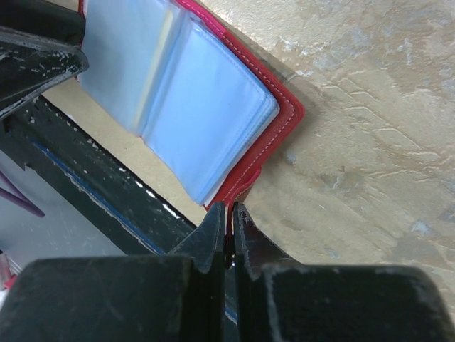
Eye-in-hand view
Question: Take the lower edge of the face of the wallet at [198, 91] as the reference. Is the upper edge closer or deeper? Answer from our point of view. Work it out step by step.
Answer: Normal (right, down, forward): (-0.54, 0.37, -0.76)
Result: Closer

